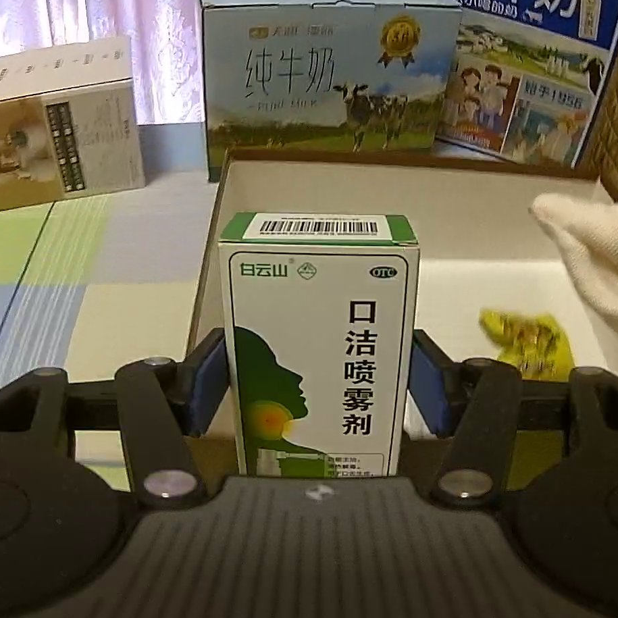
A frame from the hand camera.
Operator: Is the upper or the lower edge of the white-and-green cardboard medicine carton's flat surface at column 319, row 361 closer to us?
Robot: The upper edge
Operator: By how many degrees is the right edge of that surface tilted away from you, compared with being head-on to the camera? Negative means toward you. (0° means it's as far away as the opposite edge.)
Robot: -3
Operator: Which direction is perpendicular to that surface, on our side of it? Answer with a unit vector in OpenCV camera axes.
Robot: x=-0.07, y=0.36, z=-0.93
